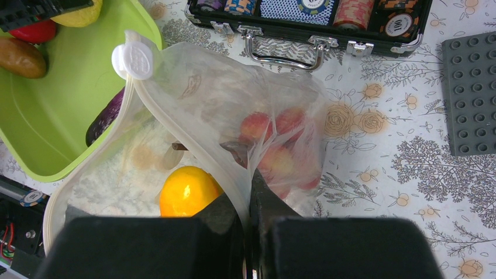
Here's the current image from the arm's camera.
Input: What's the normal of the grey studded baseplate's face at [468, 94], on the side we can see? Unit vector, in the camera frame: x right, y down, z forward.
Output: x=-0.28, y=0.04, z=-0.96
